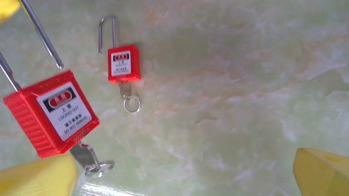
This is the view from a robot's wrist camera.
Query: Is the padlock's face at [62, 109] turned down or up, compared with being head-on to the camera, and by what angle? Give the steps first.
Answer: Normal (right, down, forward): (0.85, -0.26, -0.47)
Result: 15° up
